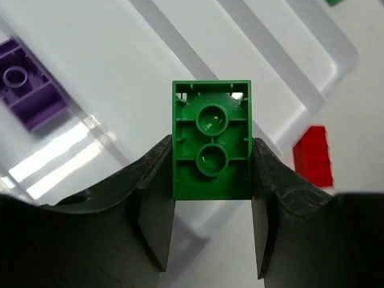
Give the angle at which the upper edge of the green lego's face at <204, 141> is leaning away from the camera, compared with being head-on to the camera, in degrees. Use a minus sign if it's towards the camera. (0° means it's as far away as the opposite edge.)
3

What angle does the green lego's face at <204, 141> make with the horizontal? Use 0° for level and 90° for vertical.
24 degrees

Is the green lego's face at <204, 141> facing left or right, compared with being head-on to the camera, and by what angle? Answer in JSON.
{"direction": "left", "degrees": 3}

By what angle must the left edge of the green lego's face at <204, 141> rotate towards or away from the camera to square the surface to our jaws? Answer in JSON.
{"turn": "away", "degrees": 2}

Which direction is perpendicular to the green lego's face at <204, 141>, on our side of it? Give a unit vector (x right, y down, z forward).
[-0.09, -0.05, -0.99]

